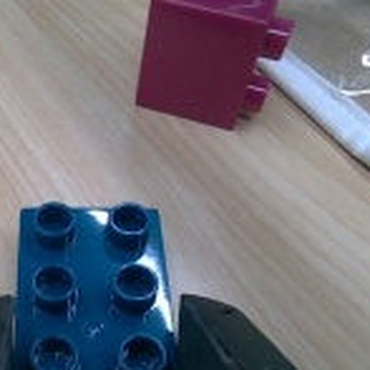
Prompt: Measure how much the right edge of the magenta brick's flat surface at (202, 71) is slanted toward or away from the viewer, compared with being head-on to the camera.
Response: 13 deg toward

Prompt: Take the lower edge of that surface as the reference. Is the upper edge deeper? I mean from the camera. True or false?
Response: false

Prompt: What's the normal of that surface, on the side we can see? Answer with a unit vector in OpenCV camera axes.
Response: (-0.22, 0.66, -0.72)

